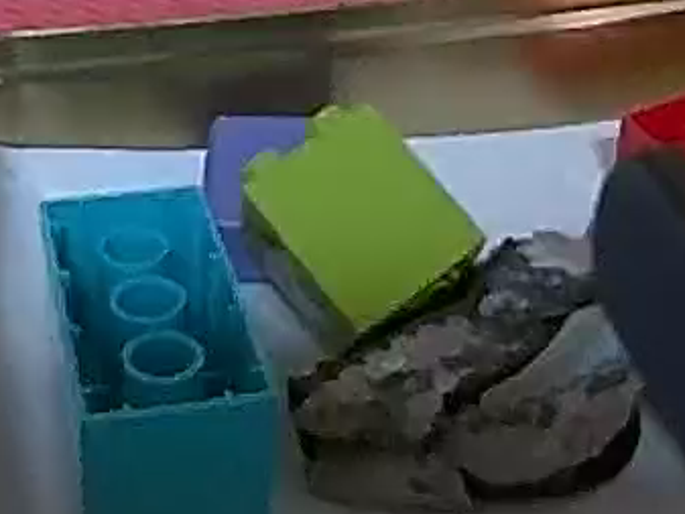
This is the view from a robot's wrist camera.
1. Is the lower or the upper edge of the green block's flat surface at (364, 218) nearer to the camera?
the lower edge
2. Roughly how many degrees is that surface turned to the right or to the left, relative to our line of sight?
5° to the right
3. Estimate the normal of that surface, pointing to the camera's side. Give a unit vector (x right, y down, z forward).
(0.07, -0.35, -0.93)
